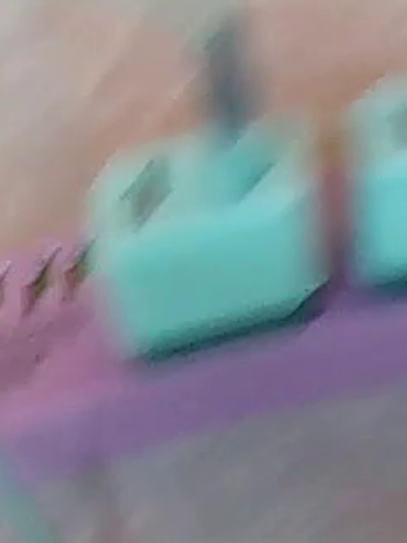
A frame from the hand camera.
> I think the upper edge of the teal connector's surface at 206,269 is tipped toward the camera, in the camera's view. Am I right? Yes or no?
yes
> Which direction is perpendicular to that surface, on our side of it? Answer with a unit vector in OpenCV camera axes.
(0.12, 0.76, -0.64)
